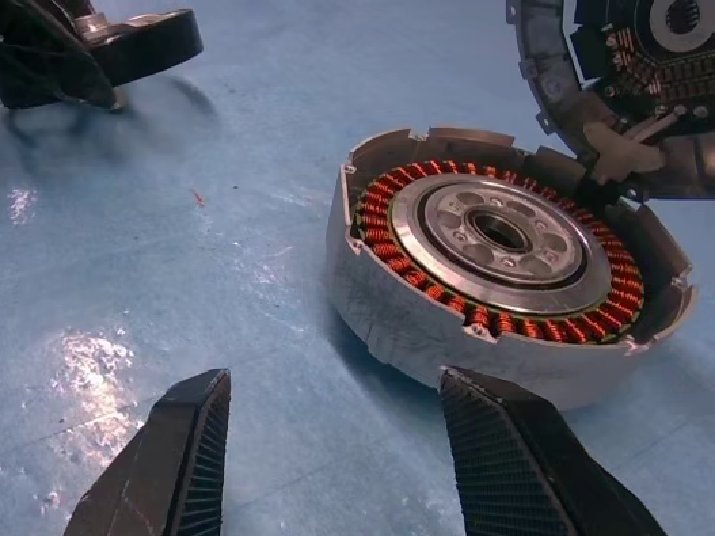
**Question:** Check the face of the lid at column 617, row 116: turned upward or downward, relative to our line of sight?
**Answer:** Downward

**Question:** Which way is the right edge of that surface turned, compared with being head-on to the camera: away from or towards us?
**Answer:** Towards us

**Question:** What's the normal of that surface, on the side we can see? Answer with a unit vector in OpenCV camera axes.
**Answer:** [-0.80, 0.38, -0.47]

